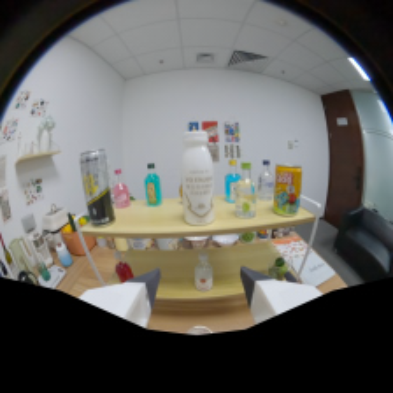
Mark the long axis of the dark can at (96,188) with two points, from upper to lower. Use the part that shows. (92,150) and (104,225)
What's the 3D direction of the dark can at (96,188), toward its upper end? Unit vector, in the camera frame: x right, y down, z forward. x=-0.04, y=-0.97, z=-0.26
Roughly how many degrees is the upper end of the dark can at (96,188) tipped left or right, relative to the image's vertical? 9° left.
